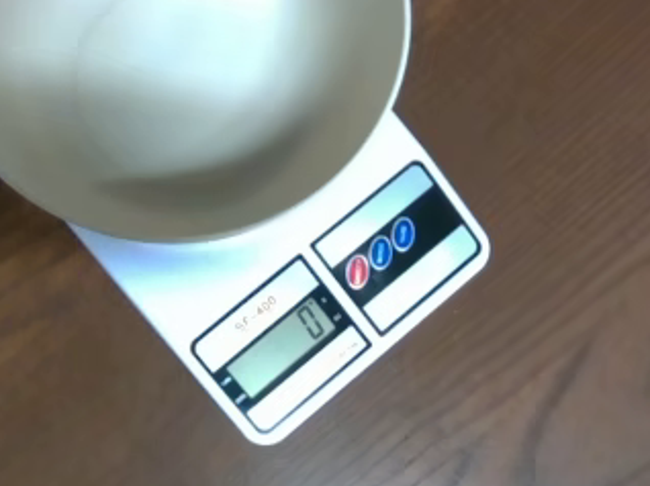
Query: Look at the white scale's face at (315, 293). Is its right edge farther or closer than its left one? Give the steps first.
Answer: Normal (right, down, forward): x=0.21, y=-0.13, z=-0.97
Result: farther
